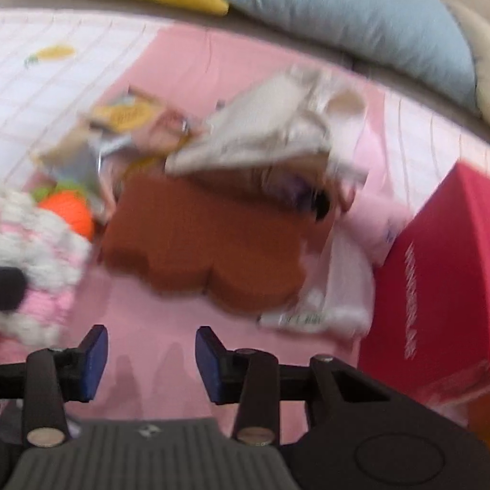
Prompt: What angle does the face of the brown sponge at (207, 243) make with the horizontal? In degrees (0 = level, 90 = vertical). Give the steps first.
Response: Normal (right, down, forward): x=0.21, y=-0.55, z=-0.81
Up: x=0.21, y=-0.53, z=-0.82
Result: 2°.

